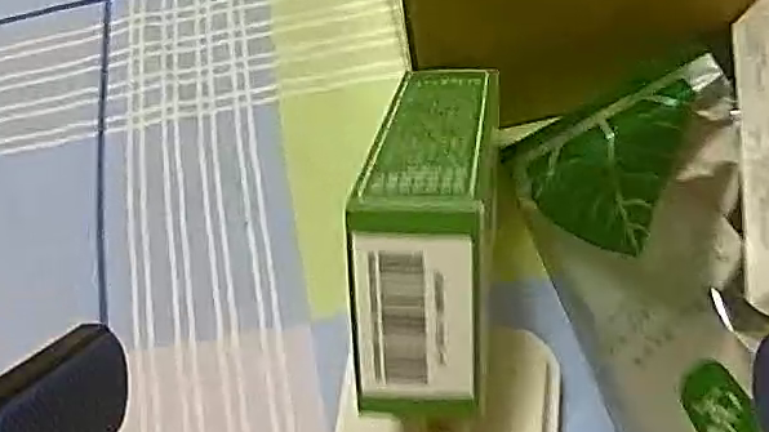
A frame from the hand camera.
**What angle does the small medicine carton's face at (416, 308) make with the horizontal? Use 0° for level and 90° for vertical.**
53 degrees

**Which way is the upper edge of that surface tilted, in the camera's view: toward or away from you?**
toward

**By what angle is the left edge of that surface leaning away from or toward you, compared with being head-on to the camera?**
3 degrees away

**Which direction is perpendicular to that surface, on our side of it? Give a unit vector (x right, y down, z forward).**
(-0.08, 0.40, -0.91)

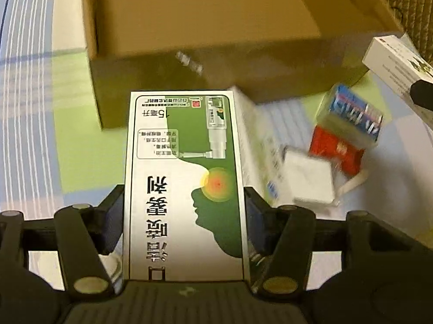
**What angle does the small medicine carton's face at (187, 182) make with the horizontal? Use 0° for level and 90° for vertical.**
9 degrees

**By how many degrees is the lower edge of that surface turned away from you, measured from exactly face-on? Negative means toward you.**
-17

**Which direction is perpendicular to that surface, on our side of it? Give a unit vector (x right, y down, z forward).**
(0.11, -0.35, -0.93)

